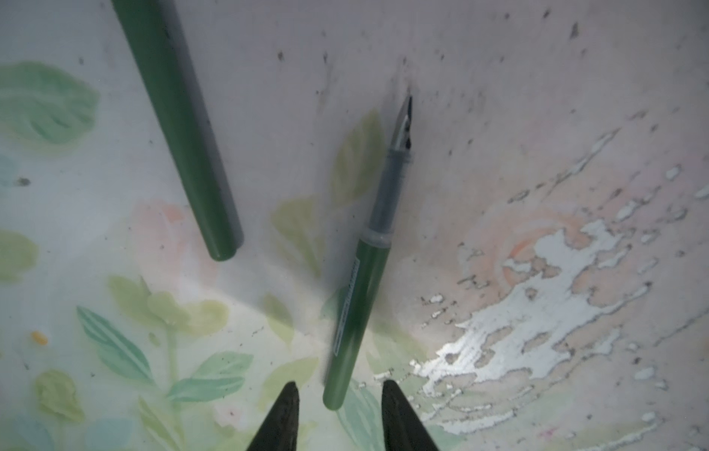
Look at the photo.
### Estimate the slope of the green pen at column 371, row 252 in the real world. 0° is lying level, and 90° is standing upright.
5°

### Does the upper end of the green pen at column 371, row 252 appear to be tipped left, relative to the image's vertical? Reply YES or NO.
NO

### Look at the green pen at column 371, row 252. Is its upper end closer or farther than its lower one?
closer

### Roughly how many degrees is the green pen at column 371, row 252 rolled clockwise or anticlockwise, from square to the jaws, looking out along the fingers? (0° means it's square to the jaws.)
14° clockwise

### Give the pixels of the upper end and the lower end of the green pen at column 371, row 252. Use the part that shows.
column 414, row 95 and column 329, row 408

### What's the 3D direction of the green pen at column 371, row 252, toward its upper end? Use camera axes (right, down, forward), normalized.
(0.25, -0.95, -0.18)

